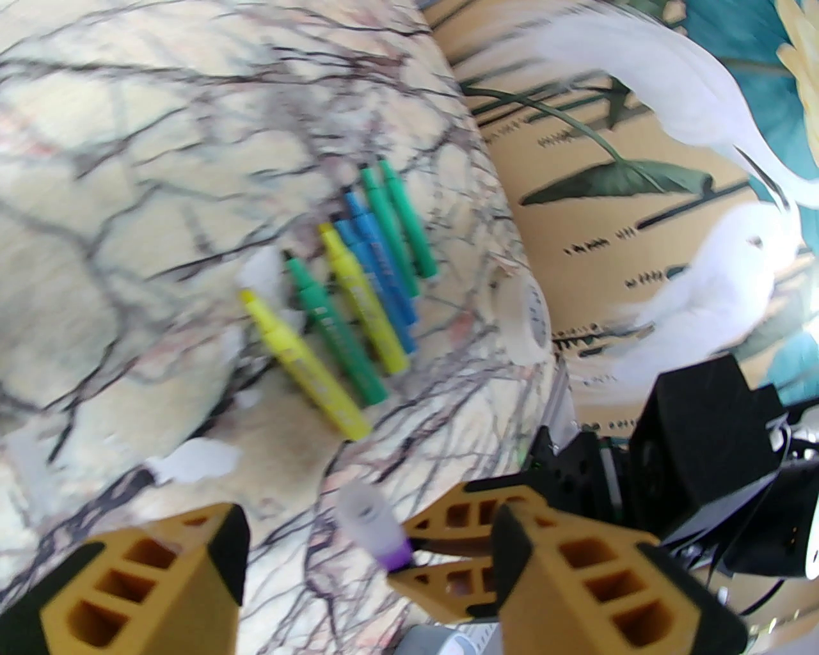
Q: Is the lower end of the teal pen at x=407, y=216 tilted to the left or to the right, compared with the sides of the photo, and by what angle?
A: Right by 23 deg.
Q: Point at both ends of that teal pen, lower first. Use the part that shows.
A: x=432, y=276 and x=381, y=156
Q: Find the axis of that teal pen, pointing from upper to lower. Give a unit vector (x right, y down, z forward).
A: (0.37, 0.90, 0.24)
